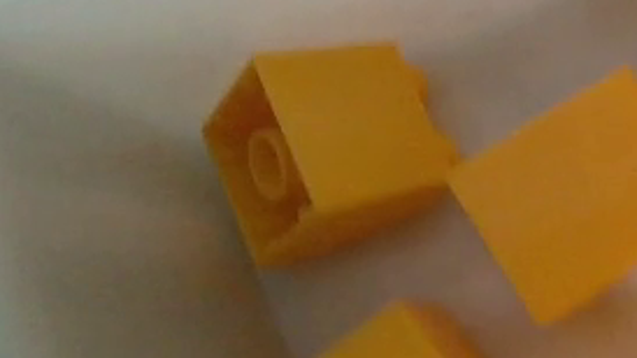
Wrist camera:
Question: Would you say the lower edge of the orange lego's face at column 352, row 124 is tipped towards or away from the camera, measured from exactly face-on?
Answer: Towards

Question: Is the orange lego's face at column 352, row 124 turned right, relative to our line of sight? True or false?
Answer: True

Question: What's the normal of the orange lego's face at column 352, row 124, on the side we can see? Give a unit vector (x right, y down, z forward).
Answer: x=0.32, y=-0.38, z=-0.87

